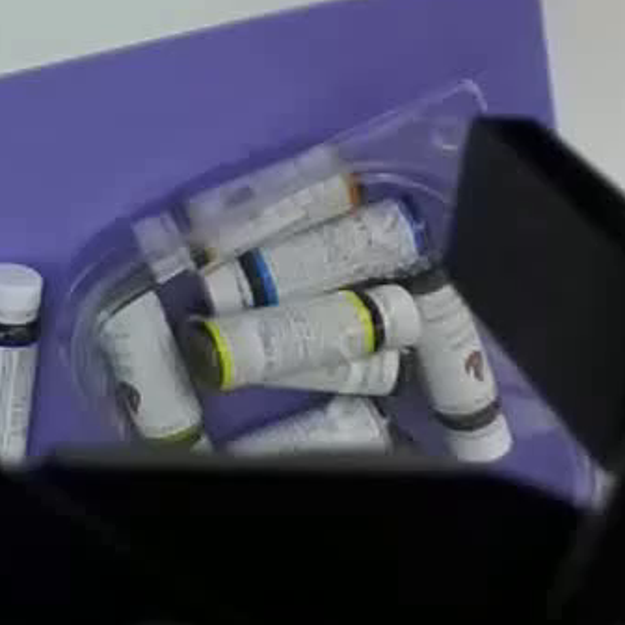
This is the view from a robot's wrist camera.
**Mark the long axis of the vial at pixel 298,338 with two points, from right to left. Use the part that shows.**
418,310 and 183,364

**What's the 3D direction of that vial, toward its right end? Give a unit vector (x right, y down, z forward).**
(0.84, -0.23, 0.50)

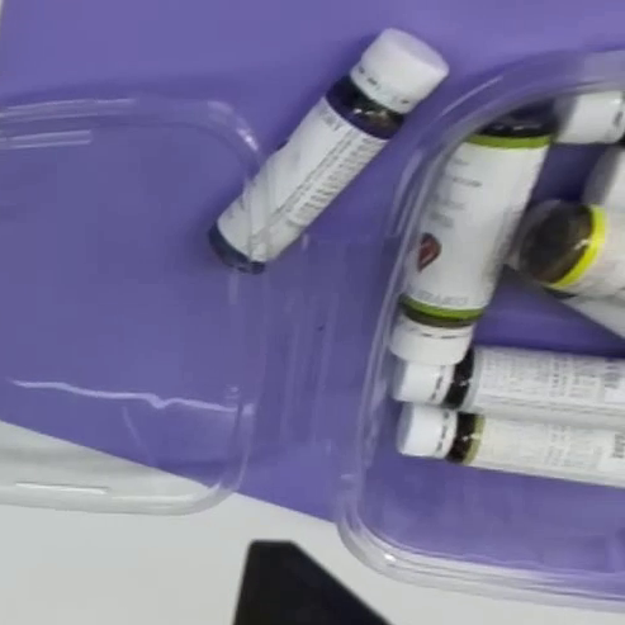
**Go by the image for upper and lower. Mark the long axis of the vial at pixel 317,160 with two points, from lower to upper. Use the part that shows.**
225,264 and 422,41

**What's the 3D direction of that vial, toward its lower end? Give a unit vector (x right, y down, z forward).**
(-0.62, 0.68, 0.40)

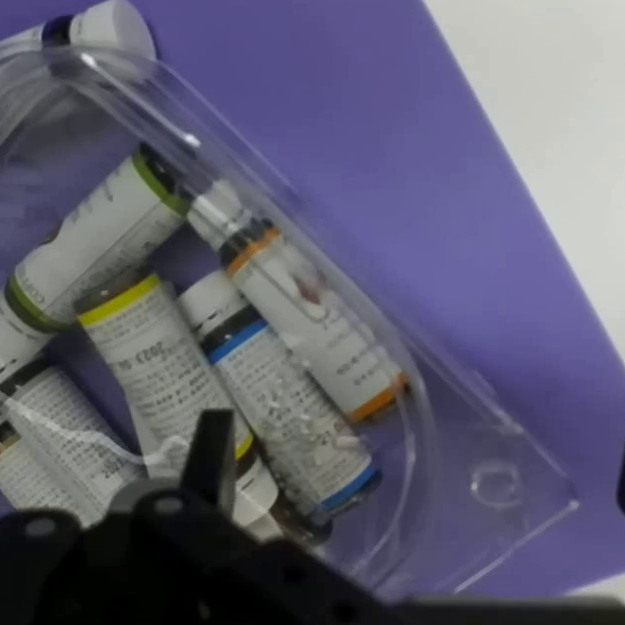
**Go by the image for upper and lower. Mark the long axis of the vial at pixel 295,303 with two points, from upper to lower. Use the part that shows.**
202,193 and 386,410

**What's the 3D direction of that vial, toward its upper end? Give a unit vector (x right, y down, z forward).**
(-0.65, -0.76, 0.06)

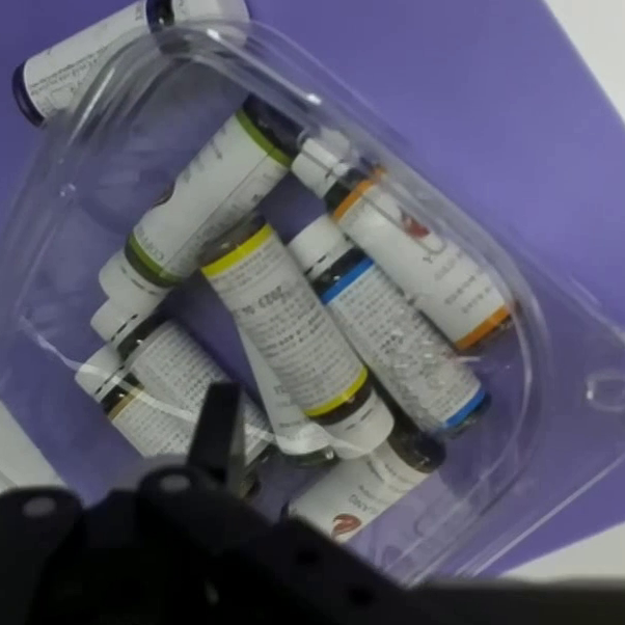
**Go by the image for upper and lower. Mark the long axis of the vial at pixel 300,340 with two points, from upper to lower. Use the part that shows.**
227,232 and 373,448

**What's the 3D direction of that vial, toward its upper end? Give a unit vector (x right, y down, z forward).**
(-0.52, -0.80, -0.30)

